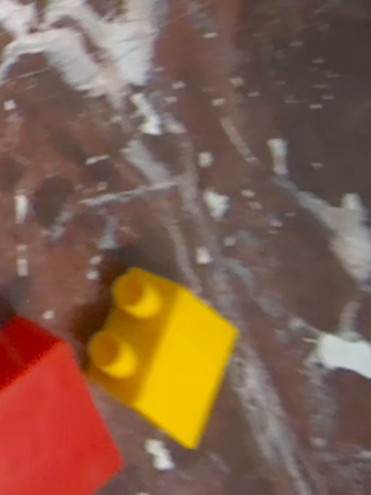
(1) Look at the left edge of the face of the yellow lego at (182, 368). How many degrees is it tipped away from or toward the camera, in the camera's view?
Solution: toward by 49 degrees
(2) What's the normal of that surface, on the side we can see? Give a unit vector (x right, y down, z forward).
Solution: [0.75, 0.18, -0.64]
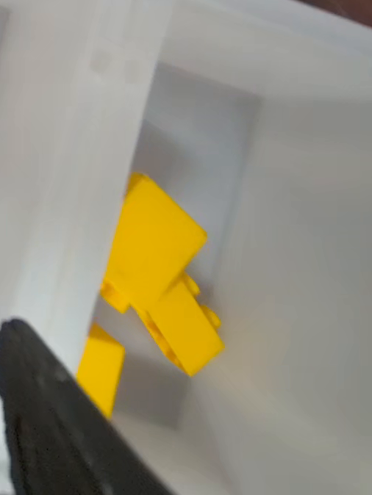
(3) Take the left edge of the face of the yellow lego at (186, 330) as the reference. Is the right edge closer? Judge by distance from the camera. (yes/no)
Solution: no
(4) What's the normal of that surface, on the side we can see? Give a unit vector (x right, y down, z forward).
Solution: [0.57, 0.24, -0.78]
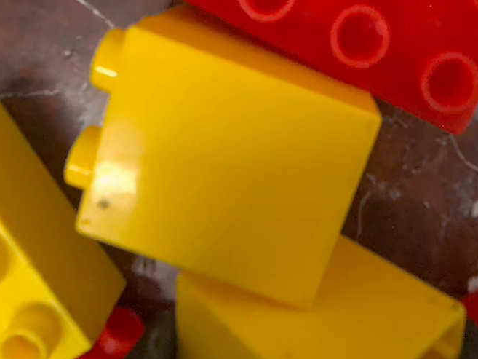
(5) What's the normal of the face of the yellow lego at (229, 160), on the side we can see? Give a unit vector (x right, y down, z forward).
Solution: [-0.13, 0.41, -0.90]
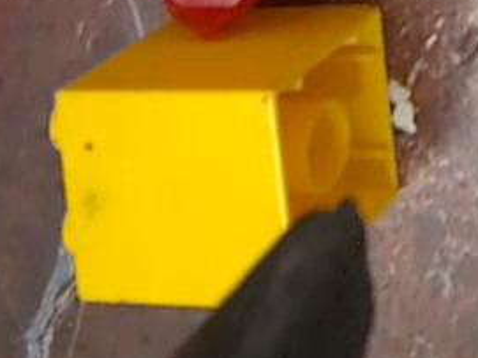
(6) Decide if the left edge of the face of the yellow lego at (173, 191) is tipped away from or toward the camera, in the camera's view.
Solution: away
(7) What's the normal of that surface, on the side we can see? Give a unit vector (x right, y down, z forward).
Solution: [-0.54, 0.42, -0.72]
